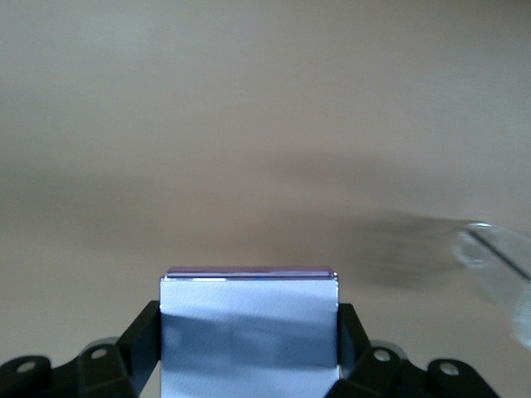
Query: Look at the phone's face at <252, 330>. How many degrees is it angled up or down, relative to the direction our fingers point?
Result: Up by 7°
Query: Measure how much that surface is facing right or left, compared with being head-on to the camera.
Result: Left by 4°
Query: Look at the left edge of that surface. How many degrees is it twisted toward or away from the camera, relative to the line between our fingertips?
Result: Away by 1°
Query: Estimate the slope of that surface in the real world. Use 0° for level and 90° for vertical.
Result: 16°
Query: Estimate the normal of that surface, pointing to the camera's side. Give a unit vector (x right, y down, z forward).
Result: [-0.03, 0.01, -1.00]
